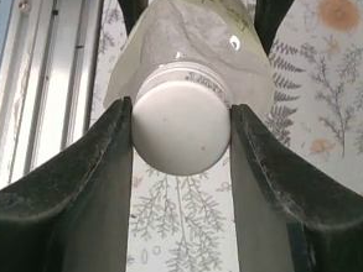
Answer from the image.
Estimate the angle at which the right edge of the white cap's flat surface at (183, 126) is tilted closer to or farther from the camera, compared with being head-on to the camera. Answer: 1 deg closer.
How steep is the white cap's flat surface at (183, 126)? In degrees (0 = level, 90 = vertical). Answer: 37 deg.
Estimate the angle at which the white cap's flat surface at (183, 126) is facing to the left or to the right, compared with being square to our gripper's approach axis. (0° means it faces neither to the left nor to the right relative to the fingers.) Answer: 0 deg.
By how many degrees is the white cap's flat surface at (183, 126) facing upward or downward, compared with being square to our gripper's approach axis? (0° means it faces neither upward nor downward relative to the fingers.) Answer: 40 deg up.
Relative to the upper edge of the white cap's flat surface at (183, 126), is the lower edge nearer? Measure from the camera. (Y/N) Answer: N
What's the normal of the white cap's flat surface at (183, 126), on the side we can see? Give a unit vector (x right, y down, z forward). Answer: [-0.02, 0.34, -0.94]
